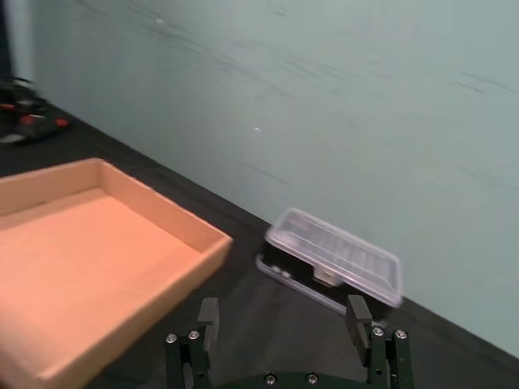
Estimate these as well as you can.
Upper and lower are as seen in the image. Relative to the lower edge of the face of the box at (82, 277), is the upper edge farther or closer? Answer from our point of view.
Farther.

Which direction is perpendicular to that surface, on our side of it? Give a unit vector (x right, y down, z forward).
x=0.31, y=-0.84, z=-0.44

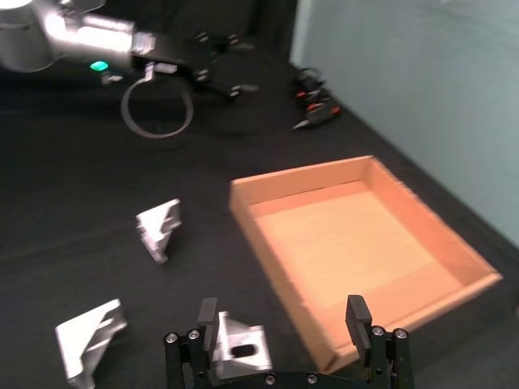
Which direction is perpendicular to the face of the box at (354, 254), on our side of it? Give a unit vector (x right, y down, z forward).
x=0.17, y=-0.73, z=-0.67

